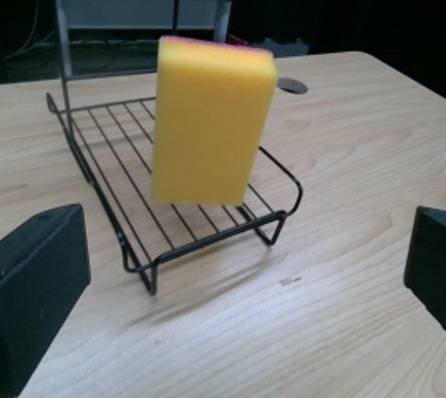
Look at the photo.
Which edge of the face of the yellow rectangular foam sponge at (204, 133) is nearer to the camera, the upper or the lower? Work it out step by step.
Normal (right, down, forward): (0.14, 0.68, -0.72)
Result: Upper
